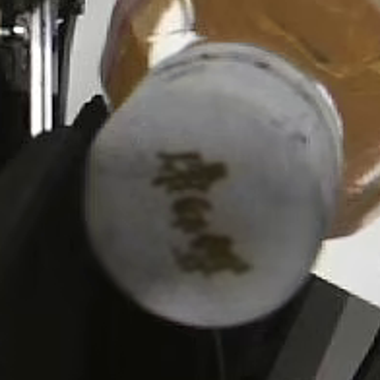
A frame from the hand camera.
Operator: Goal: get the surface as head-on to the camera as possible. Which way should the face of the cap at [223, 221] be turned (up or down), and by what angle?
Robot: Turn it up by 22 degrees.
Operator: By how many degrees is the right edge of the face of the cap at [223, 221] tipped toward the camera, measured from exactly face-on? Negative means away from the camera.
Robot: 8
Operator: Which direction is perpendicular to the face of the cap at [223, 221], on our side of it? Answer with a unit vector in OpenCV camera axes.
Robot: [-0.16, 0.35, -0.92]
